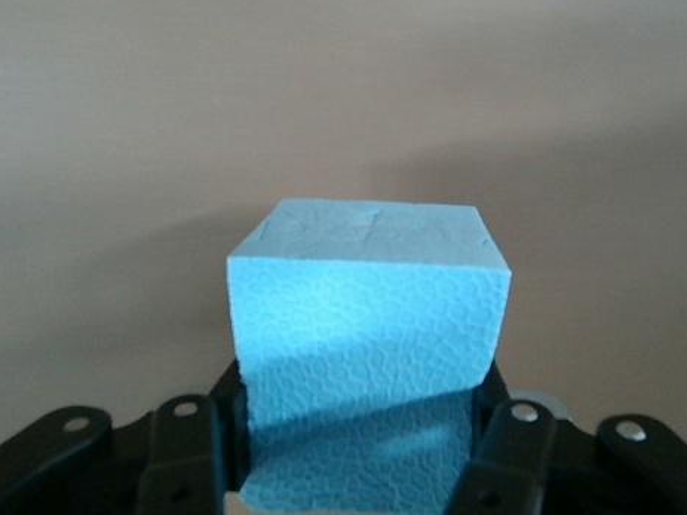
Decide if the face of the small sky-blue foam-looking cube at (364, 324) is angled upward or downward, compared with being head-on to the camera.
down

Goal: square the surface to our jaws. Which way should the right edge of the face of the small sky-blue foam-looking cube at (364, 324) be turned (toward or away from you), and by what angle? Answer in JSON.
{"turn": "toward", "degrees": 3}

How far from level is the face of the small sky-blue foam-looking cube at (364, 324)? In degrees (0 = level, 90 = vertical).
9 deg

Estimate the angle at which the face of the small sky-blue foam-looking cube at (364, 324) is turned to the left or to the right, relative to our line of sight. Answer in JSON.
{"direction": "none", "degrees": 0}

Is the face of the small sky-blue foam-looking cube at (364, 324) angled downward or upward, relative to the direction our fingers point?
down

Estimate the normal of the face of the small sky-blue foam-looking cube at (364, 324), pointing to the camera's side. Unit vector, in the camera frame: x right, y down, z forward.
x=-0.04, y=0.41, z=-0.91

